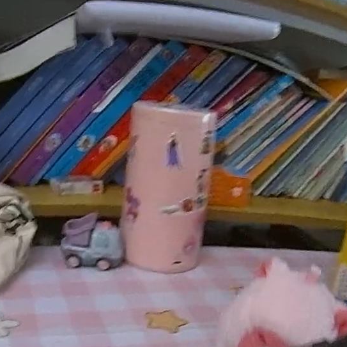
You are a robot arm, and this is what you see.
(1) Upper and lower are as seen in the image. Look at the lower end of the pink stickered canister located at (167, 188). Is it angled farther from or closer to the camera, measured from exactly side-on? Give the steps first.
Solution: Ends: lower (158, 271); upper (174, 104)
Axis, upper to lower (right, down, forward): (-0.11, 0.97, 0.21)
Result: farther
